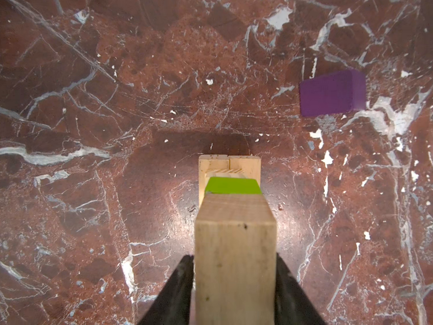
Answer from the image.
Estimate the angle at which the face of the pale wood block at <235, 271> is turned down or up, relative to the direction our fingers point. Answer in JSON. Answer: {"direction": "up", "degrees": 21}
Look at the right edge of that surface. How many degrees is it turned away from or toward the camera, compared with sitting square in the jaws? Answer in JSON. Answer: {"direction": "none", "degrees": 0}
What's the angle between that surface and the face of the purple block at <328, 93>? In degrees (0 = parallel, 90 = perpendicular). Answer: 50°.
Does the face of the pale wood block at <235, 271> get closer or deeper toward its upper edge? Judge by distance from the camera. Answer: Closer.
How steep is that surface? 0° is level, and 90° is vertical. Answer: 2°.
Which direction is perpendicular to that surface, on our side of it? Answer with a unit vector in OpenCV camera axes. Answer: (-0.05, 0.15, -0.99)
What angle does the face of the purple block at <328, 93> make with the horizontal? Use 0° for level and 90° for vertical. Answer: 48°.
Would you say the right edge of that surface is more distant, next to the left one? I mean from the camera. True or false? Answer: False.
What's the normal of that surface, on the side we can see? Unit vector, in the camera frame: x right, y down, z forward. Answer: (-0.79, 0.20, -0.58)
